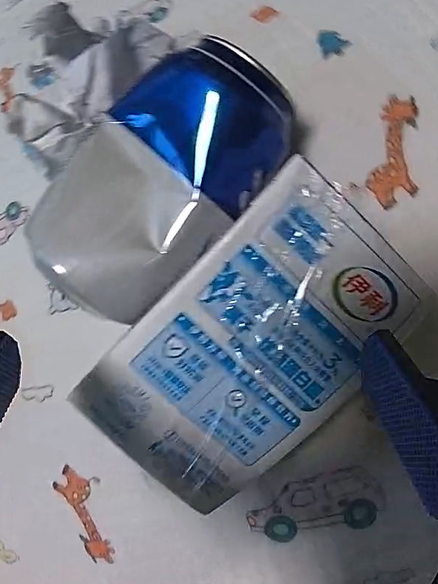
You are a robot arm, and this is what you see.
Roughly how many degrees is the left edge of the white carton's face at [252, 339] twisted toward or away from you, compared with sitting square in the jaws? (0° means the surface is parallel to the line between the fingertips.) Away from me by 7°
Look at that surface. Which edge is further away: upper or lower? The lower edge
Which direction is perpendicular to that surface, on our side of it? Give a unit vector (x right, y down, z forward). x=-0.05, y=0.13, z=-0.99
